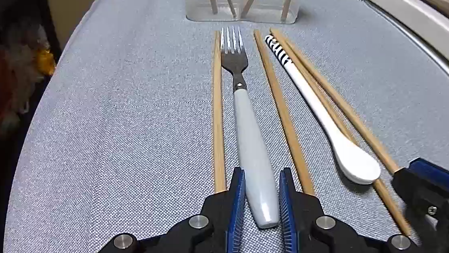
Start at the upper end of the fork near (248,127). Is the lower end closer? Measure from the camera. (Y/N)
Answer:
Y
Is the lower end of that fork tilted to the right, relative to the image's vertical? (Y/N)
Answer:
Y
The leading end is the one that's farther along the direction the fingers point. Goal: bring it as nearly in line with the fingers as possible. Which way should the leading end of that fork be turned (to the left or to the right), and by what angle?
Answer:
Turn it to the right by 11°.
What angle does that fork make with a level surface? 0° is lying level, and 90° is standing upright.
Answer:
3°.
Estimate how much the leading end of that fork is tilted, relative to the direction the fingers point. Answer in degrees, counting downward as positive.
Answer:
-27
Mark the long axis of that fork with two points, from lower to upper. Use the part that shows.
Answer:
(268,227) and (229,27)
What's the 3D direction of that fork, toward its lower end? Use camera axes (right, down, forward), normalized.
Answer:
x=0.07, y=0.71, z=-0.71
